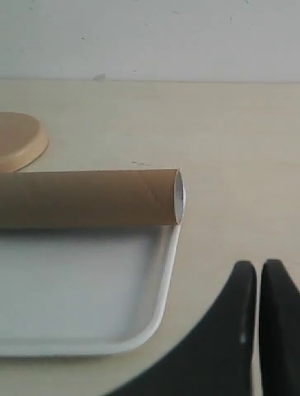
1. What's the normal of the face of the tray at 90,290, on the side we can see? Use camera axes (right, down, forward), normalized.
[-0.13, -0.78, -0.62]
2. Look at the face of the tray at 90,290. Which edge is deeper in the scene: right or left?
The left edge.
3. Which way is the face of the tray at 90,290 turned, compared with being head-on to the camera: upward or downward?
Up.
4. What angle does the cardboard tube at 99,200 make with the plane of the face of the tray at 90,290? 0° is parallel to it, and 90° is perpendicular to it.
3°.
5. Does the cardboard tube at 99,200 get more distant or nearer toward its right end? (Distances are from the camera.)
Nearer.
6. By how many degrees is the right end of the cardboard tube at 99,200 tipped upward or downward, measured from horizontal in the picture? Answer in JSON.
{"direction": "up", "degrees": 3}
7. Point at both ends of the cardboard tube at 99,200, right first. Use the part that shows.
184,195 and 0,205
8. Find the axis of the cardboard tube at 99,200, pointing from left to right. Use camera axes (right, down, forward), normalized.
[0.97, -0.05, -0.24]
